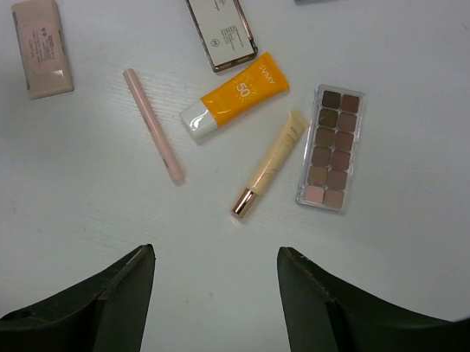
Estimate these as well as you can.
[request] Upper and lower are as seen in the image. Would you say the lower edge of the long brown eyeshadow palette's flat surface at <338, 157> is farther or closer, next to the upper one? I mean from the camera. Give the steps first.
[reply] Normal (right, down, forward): [0.06, -0.15, -0.99]
Result: Closer
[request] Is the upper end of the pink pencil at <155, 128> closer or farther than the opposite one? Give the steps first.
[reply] Ends: upper <127, 69>; lower <180, 182>
Axis, lower to upper (right, down, forward): [-0.44, -0.89, 0.11]
Result: Farther
